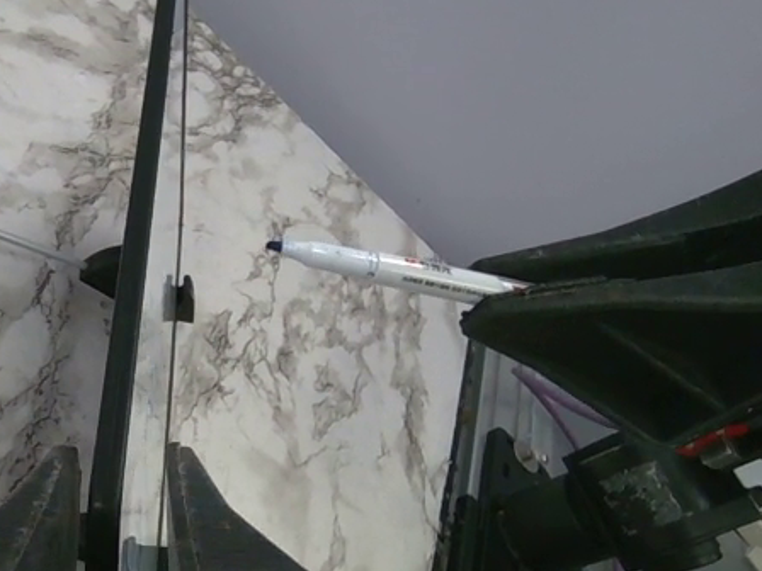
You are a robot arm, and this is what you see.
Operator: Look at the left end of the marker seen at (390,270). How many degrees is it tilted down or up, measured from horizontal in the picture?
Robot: up by 11°
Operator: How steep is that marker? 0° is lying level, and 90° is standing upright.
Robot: 25°
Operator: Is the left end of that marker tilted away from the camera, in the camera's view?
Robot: no
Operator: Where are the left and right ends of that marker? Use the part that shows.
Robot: (267,245) and (524,296)
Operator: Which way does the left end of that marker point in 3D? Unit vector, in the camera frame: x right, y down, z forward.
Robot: [-0.93, -0.20, -0.31]
